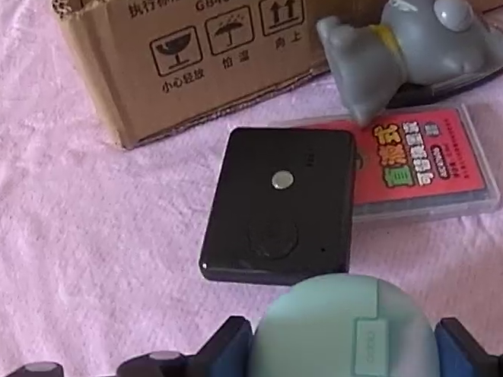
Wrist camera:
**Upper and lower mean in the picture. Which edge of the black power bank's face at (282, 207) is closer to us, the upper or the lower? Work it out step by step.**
Normal (right, down, forward): x=-0.14, y=-0.61, z=-0.78
Result: lower

